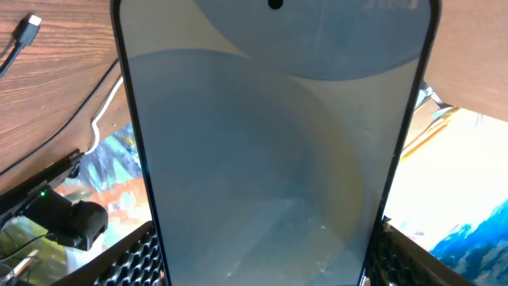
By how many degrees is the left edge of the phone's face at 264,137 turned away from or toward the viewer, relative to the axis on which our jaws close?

1 deg away

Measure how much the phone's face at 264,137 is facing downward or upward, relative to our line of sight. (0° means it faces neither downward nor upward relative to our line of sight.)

23 deg down

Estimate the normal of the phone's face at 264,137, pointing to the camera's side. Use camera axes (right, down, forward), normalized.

[-0.03, 0.42, -0.91]

